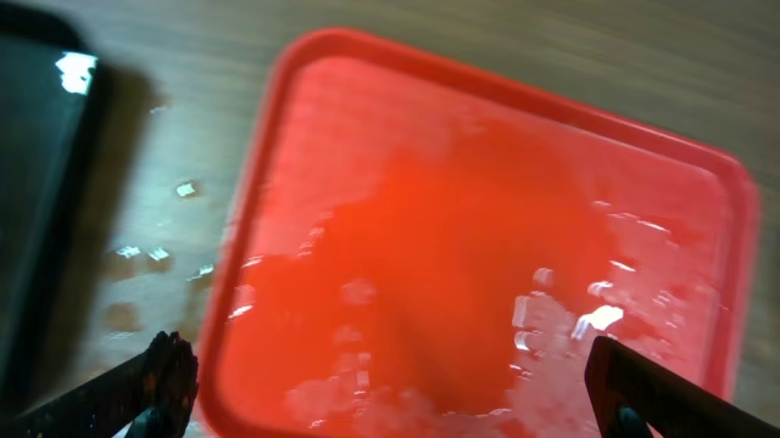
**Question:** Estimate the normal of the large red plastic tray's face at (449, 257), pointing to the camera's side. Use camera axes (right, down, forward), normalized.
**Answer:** [0.16, -0.05, -0.99]

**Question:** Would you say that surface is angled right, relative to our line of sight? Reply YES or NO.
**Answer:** YES

